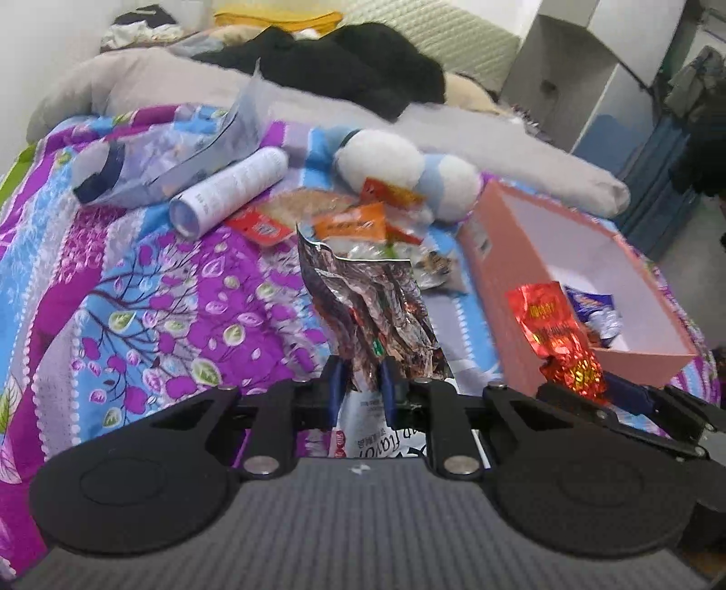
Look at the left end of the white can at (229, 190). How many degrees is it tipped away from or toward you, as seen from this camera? Toward me by 43°
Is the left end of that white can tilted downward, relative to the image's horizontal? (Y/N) Y
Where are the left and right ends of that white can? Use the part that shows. (174, 227) and (287, 156)
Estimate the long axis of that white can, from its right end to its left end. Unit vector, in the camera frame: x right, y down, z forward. x=-0.37, y=0.61, z=-0.71
